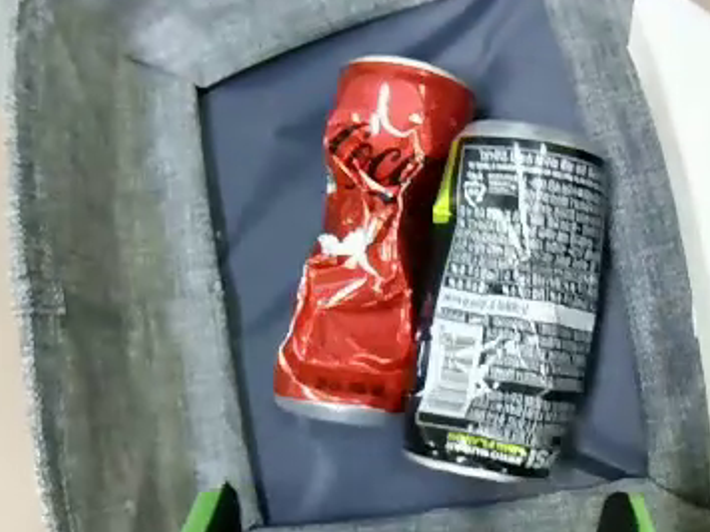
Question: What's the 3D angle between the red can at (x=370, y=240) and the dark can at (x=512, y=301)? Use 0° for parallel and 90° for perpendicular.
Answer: 3°

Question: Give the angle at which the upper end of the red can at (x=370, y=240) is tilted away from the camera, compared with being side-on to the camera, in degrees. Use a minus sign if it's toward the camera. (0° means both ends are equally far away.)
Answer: 7

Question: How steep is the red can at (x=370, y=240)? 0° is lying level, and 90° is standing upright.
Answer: 1°

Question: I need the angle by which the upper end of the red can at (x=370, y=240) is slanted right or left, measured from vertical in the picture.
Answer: Right by 9°

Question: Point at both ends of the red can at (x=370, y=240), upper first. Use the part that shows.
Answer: (x=397, y=58) and (x=343, y=422)

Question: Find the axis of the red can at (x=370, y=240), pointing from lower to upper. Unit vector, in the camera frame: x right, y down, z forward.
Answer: [0.15, -0.99, 0.08]

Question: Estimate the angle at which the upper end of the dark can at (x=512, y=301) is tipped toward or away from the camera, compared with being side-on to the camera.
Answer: Away from the camera by 3°

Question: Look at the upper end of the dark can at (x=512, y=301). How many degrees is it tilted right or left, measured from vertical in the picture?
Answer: Right by 5°

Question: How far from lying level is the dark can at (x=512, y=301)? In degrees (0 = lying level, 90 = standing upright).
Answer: 0°

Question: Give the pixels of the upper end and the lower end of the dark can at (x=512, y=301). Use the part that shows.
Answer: (x=524, y=123) and (x=494, y=479)

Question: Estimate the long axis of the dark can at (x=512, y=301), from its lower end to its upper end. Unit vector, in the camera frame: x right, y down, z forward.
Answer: [0.09, -0.99, 0.08]

